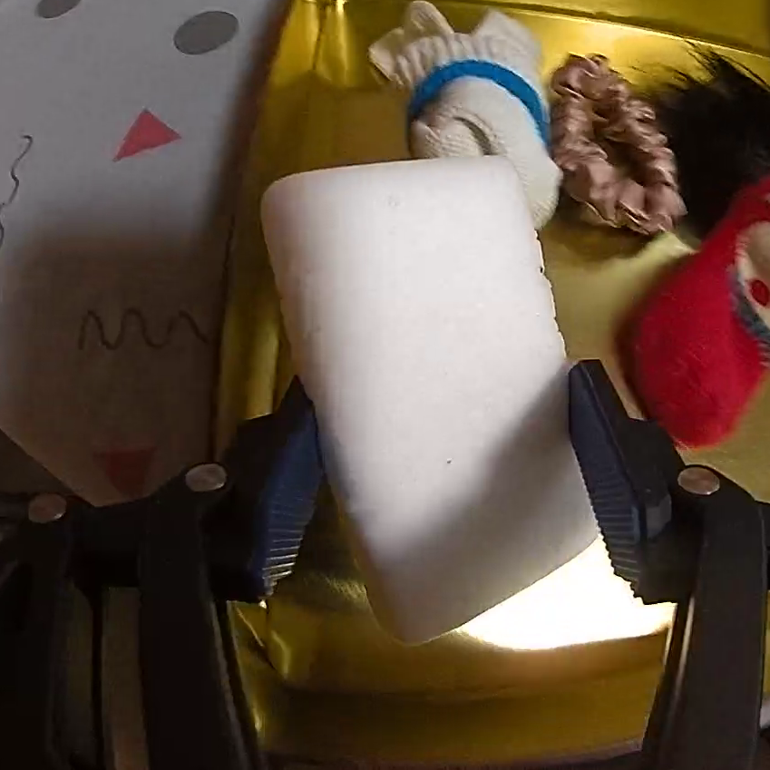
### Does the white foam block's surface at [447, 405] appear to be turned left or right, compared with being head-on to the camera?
right

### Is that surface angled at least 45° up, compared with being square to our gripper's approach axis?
no

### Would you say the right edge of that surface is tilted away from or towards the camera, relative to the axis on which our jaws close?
away from the camera

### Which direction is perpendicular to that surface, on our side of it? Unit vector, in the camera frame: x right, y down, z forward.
[0.23, 0.06, -0.97]

